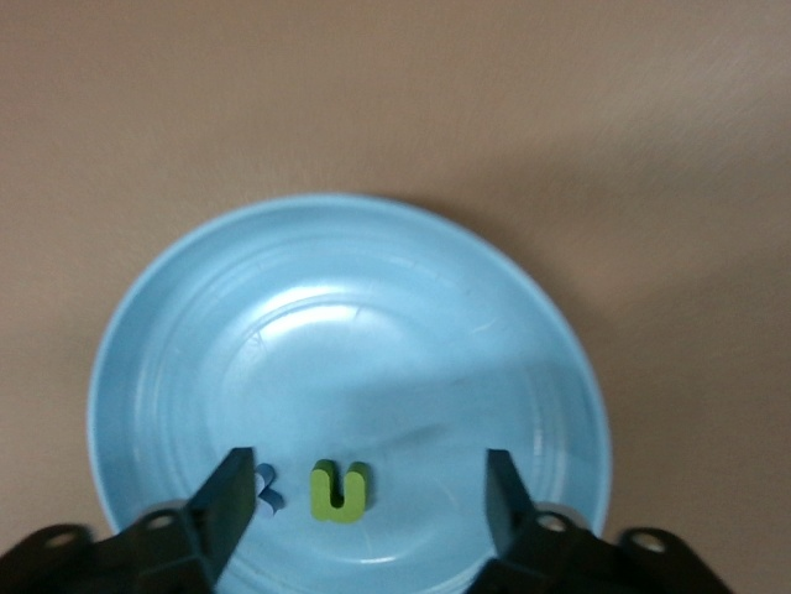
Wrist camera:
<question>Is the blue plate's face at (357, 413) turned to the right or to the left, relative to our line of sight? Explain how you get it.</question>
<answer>Normal (right, down, forward): [-0.14, 0.16, -0.98]
Result: Left.</answer>
